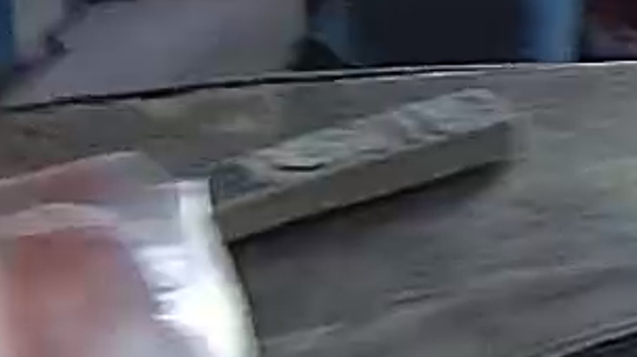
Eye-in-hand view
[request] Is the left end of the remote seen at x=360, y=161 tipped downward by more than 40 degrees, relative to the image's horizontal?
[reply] no
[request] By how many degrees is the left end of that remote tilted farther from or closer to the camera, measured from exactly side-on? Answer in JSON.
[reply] {"direction": "closer", "degrees": 17}
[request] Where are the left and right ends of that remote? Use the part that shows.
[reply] x=210, y=208 and x=512, y=118
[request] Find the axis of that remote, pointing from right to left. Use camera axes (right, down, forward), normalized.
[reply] (-0.94, 0.23, -0.26)
